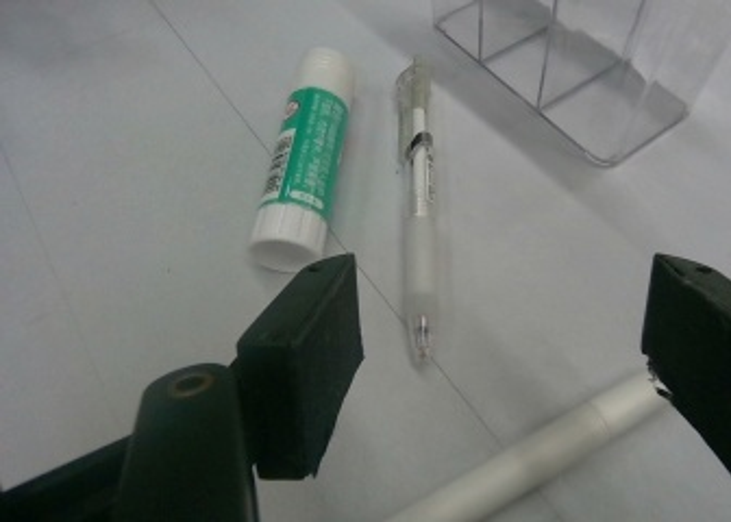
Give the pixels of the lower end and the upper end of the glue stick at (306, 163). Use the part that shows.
(278, 270) and (336, 52)
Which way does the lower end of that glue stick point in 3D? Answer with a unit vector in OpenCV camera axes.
[-0.14, 0.88, -0.46]
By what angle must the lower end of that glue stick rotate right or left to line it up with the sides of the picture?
Turn it right by 15 deg
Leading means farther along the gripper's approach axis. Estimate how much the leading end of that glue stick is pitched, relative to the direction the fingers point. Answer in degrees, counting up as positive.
43
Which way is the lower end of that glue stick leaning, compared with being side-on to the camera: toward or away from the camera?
Toward the camera
